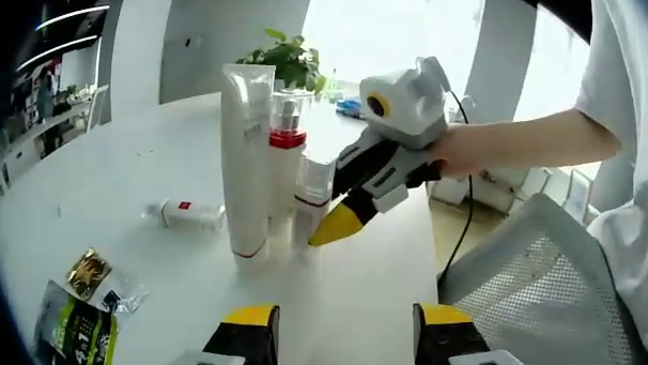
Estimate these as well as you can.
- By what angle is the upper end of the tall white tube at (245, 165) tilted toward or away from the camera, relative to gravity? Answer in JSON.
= {"direction": "away", "degrees": 3}
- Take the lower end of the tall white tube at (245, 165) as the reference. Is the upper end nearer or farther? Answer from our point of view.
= nearer
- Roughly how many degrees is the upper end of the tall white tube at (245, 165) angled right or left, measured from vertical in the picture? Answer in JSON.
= {"direction": "left", "degrees": 1}
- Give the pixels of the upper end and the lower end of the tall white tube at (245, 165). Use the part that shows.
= (251, 64) and (254, 267)
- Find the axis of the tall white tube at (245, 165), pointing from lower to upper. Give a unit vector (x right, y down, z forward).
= [0.13, -0.89, -0.44]
